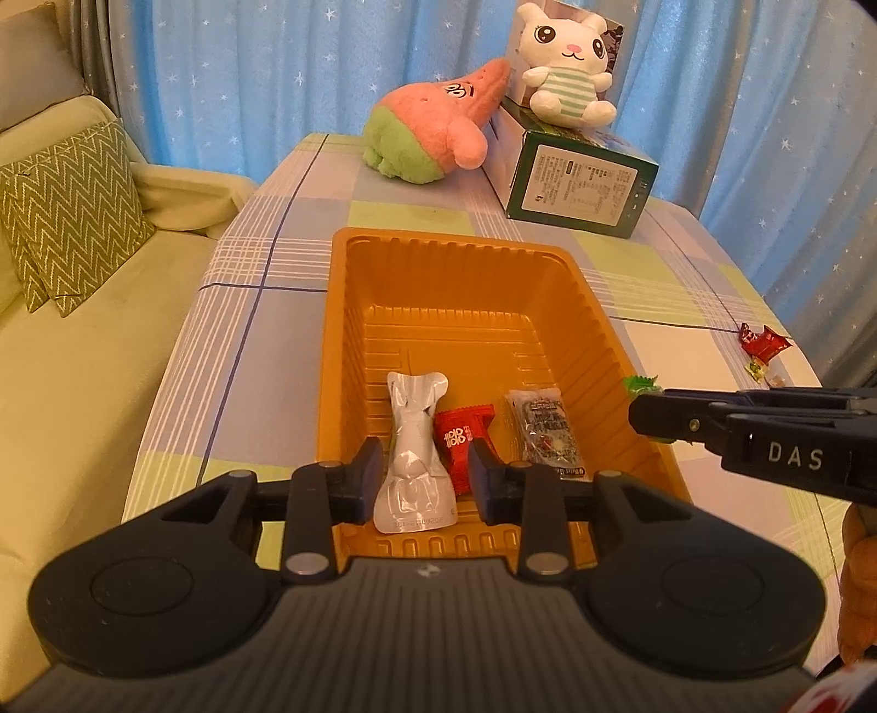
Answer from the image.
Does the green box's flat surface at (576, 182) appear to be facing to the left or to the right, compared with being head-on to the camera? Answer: Right.
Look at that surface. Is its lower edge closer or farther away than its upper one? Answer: Farther away.
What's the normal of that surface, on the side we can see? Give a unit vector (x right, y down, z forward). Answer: x=0.09, y=0.72, z=-0.69
